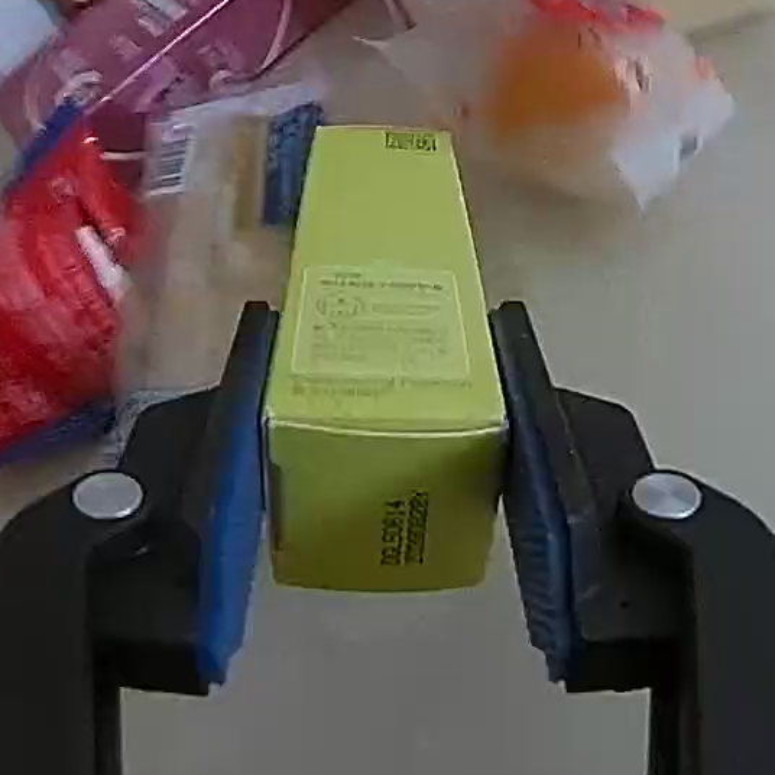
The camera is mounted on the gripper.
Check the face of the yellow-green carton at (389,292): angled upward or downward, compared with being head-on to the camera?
Up.
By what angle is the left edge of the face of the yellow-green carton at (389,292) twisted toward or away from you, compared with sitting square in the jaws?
Toward by 1°.
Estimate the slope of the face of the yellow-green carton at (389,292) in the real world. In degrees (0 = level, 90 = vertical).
28°.
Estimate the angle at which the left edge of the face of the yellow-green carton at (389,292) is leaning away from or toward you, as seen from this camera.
Toward by 2°.
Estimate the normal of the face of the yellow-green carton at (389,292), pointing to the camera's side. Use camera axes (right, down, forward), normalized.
(0.02, -0.71, -0.70)
